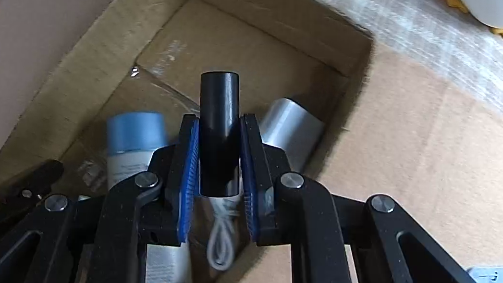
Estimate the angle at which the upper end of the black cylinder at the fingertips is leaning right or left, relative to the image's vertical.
2 degrees left.
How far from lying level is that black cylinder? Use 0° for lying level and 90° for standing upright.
12 degrees.
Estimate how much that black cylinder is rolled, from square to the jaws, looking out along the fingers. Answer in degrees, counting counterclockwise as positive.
2
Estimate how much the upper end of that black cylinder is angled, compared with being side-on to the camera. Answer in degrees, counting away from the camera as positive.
-2
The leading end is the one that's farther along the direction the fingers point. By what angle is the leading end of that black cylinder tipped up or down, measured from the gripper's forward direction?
60 degrees up.
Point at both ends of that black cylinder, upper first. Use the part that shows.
(218, 71) and (222, 197)
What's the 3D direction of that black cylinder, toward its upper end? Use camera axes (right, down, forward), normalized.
[-0.05, -1.00, -0.06]
